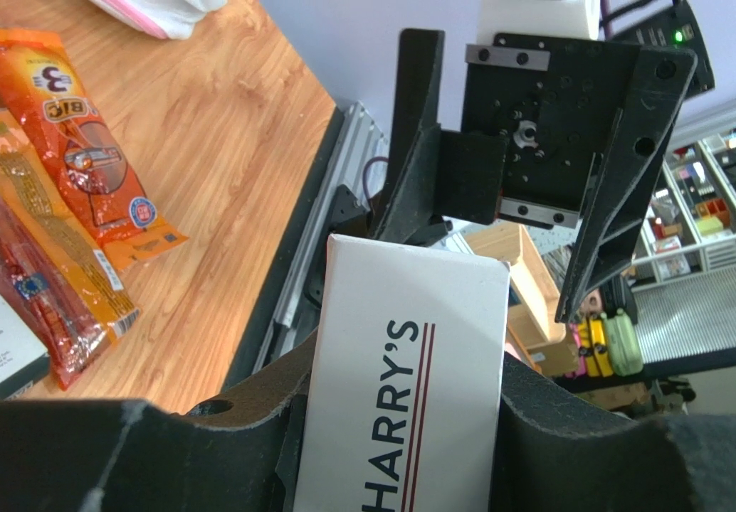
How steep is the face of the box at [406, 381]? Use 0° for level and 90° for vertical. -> 62°
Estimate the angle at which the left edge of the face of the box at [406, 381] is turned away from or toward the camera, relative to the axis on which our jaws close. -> 1° away
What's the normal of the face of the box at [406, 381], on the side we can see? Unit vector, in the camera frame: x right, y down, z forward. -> x=-0.08, y=-0.13, z=-0.99
